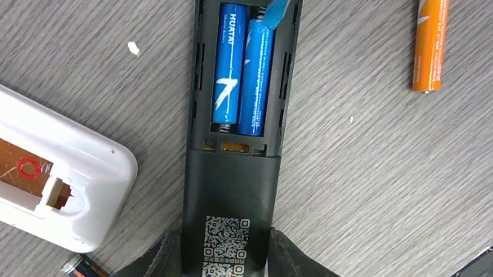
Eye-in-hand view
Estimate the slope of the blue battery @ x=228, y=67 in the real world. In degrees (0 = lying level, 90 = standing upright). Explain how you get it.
Ends: lower x=222, y=124; upper x=234, y=4
Axis, upper to lower (right, down, forward): [-0.12, 0.99, 0.04]
Up: [0.12, 0.13, -0.98]
Result: 4 degrees
